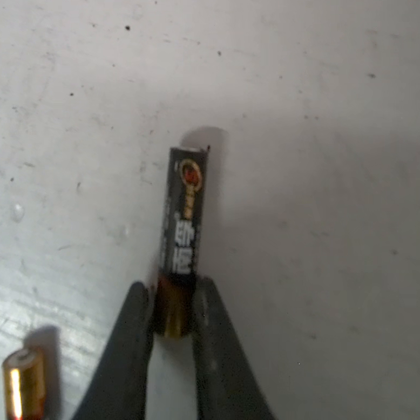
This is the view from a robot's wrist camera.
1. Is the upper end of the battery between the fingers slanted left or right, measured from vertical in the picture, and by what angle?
5 degrees right
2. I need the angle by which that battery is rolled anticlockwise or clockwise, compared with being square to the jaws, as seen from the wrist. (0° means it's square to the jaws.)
6 degrees clockwise
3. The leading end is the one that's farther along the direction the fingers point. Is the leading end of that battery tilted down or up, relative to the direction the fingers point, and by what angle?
61 degrees up
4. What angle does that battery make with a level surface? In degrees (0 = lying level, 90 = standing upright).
2 degrees
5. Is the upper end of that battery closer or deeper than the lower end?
closer
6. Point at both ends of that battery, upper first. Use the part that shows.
(188, 147) and (171, 337)
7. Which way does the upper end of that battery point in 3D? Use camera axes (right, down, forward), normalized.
(0.11, -0.96, -0.25)
